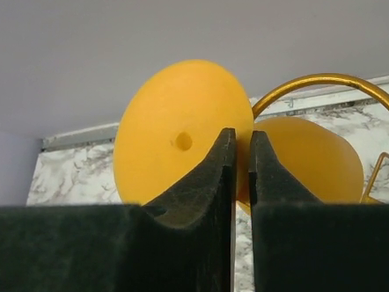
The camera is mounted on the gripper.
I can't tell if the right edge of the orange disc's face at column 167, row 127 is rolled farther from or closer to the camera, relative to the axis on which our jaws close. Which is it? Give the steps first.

Normal (right, down, forward): [-0.49, -0.16, -0.86]
Line between the fingertips: [0.98, 0.00, -0.18]
Result: Closer.

